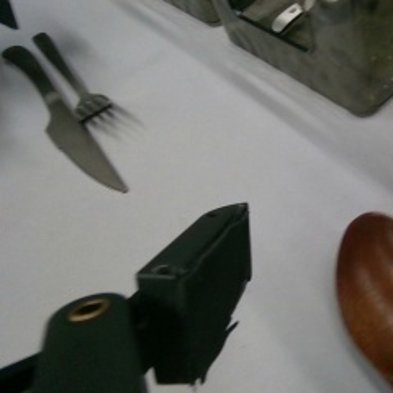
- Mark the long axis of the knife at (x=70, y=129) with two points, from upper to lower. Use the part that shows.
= (x=14, y=46) and (x=114, y=197)
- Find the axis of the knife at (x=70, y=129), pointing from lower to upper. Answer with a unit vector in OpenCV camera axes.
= [-0.44, -0.56, 0.70]
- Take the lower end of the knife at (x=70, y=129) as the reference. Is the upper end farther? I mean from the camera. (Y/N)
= Y
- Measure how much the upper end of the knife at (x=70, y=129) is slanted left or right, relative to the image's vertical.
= left by 33°
